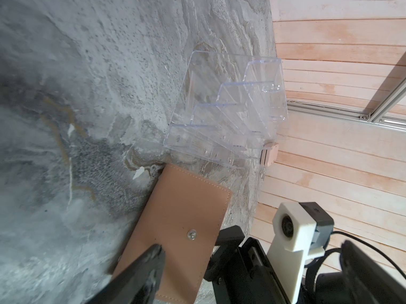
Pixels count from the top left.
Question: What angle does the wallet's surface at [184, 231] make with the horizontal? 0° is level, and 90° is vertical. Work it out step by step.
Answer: Normal (right, down, forward): (-0.04, -0.25, -0.97)
Up: (0.82, 0.23, -0.52)
Result: 66°

